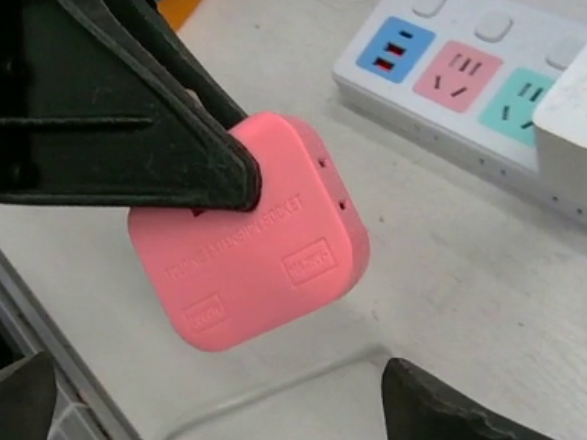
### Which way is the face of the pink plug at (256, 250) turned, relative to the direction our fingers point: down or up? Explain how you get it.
Normal (right, down, forward): x=-0.35, y=0.10, z=-0.93
Fingers: x=-0.05, y=-0.68, z=0.73
Result: Up

